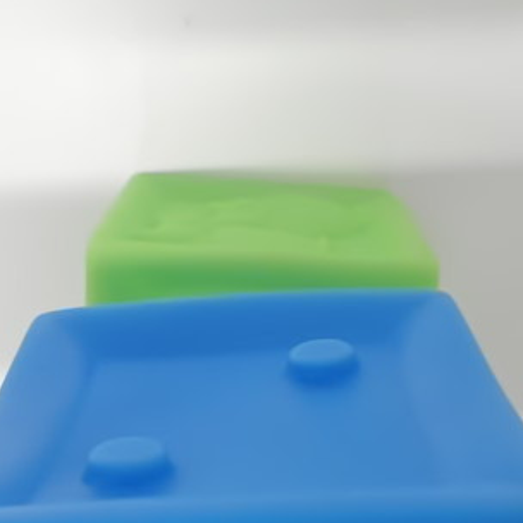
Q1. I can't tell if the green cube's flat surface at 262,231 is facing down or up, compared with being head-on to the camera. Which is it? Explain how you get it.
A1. Normal (right, down, forward): (0.07, -0.95, -0.29)
Result: up

